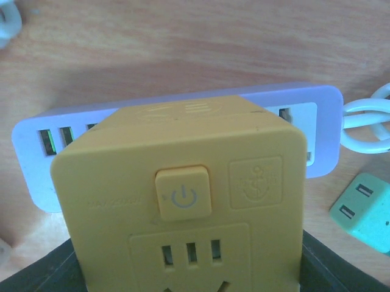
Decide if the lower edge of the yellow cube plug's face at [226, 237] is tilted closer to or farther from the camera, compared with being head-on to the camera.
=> farther
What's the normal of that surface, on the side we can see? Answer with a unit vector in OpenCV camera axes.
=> (0.07, 0.31, -0.95)
